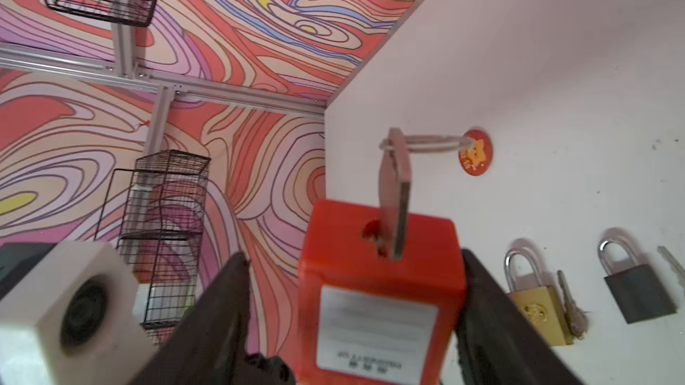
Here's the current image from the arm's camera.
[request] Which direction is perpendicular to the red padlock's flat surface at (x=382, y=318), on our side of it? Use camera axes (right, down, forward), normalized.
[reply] (-0.09, 0.59, -0.80)
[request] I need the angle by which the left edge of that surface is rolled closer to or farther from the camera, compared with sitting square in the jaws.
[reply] 5 deg farther
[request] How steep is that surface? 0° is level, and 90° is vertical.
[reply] 68 deg
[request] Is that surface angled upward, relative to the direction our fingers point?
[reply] yes
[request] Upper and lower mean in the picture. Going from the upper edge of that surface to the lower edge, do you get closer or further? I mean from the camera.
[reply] further
